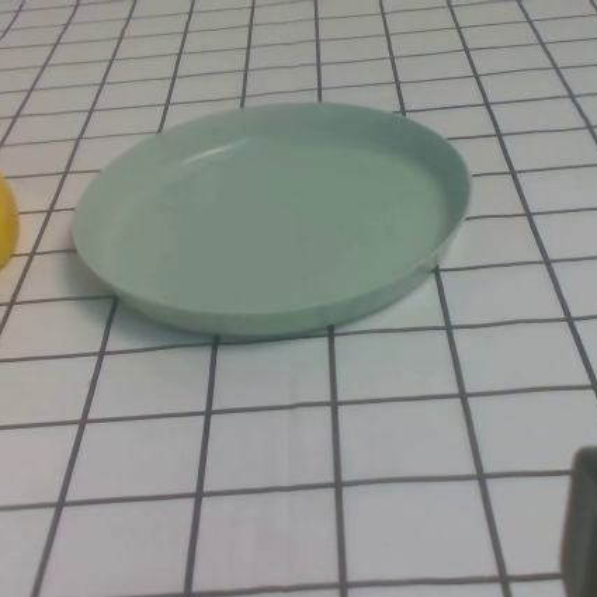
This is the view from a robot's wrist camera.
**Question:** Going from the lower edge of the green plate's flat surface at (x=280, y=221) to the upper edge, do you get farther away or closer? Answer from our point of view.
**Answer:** Farther away

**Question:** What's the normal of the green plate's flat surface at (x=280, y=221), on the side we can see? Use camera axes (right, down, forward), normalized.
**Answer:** x=-0.07, y=-0.79, z=-0.61

